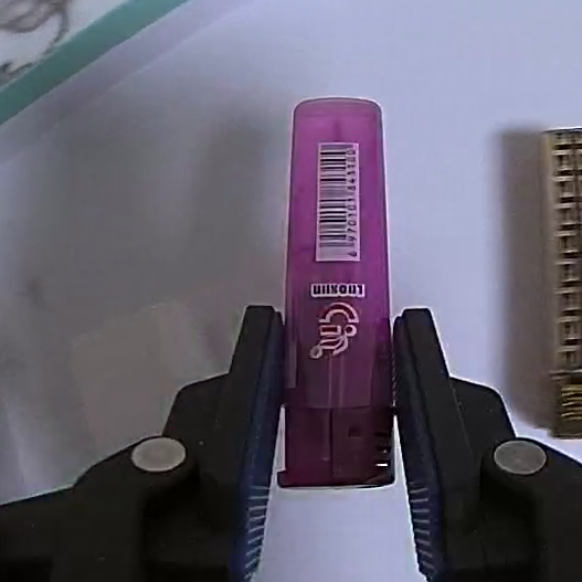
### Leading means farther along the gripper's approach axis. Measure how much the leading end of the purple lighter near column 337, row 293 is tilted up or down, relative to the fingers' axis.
up by 48°

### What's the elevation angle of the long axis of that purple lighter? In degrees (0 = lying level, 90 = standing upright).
4°

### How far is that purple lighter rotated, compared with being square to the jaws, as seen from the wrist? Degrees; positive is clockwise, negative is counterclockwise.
0

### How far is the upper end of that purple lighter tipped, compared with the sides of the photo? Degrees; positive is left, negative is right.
0

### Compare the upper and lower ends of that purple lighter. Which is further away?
the upper end

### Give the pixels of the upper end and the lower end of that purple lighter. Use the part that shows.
column 336, row 98 and column 339, row 487

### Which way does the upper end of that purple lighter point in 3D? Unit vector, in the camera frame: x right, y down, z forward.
(0.02, -0.97, 0.25)

